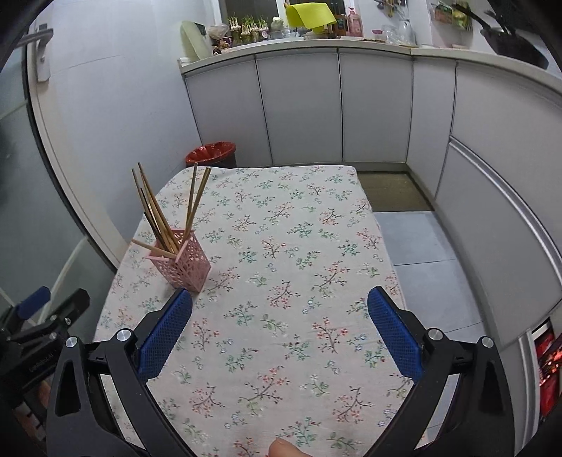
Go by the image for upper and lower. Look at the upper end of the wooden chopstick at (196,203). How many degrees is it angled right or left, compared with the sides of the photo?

right by 19°

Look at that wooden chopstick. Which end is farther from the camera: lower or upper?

the lower end

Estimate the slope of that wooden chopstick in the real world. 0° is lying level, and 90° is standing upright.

50°

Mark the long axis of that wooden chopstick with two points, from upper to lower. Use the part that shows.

(209,168) and (184,240)

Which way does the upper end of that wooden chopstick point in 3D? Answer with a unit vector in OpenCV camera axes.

[0.43, -0.86, -0.29]

